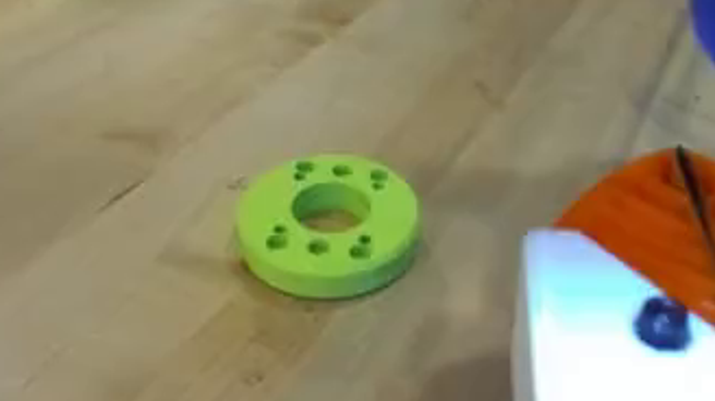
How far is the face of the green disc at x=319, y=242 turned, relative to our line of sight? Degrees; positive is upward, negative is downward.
45
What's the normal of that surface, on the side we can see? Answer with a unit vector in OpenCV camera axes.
[0.02, -0.74, -0.67]
